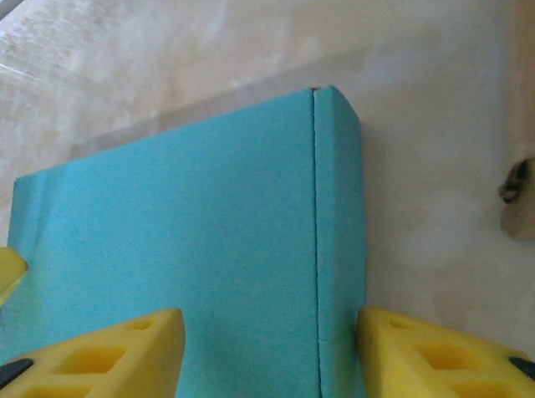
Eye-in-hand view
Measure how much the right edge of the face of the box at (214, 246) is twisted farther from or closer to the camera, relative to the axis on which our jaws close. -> 31 degrees closer
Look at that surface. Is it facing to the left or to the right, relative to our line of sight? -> Left
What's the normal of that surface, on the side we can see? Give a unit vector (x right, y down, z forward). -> [-0.52, -0.12, -0.85]
